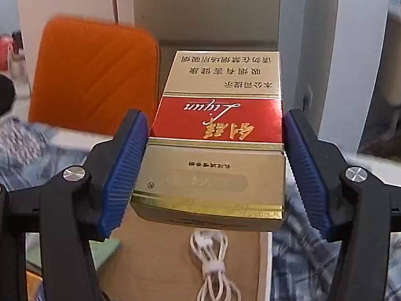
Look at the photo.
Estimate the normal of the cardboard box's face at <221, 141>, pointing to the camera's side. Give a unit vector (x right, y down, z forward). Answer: x=-0.16, y=-0.53, z=-0.83
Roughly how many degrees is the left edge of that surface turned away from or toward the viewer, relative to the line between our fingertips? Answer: away by 7°
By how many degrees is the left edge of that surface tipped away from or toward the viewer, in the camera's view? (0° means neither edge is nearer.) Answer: away by 8°
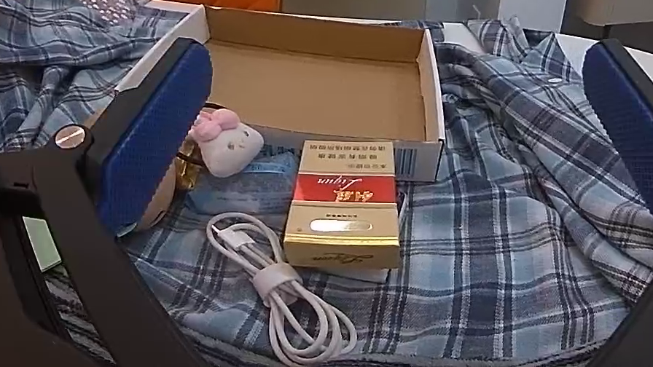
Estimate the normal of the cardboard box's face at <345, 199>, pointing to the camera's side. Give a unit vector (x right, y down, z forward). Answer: x=-0.07, y=-0.73, z=-0.68
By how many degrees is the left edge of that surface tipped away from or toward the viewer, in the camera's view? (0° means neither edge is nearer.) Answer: away by 5°
